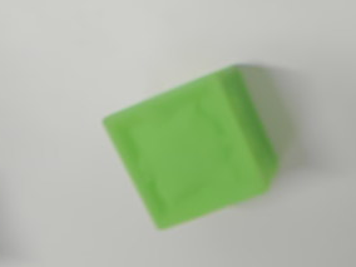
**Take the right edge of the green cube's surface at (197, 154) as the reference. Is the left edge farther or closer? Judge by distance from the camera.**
Farther

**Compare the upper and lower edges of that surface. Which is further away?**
The lower edge

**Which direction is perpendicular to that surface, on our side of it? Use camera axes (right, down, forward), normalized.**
x=-0.23, y=0.15, z=-0.96

